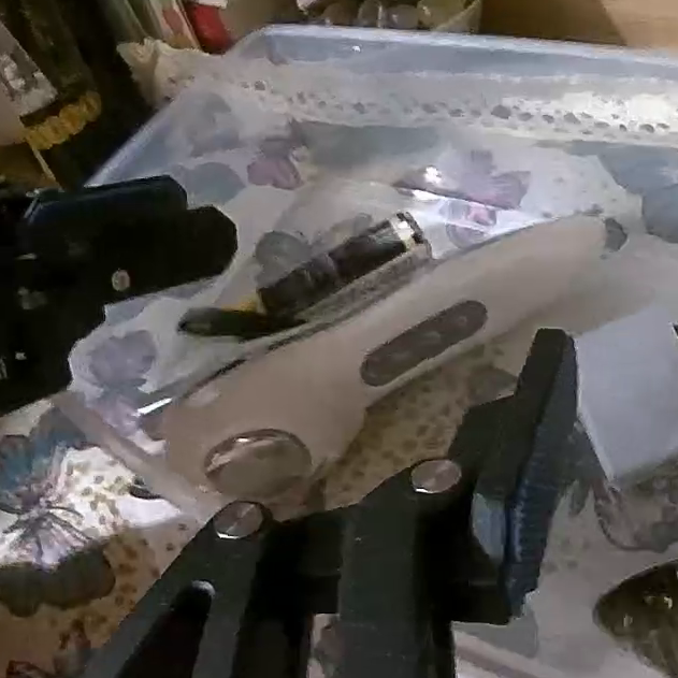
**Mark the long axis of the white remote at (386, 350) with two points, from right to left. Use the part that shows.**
(600, 218) and (177, 481)

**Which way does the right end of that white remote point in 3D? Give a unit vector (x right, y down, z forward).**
[0.86, -0.51, 0.04]

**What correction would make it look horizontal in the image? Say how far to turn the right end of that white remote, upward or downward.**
turn it 32° down

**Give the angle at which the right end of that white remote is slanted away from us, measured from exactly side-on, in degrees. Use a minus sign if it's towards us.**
6

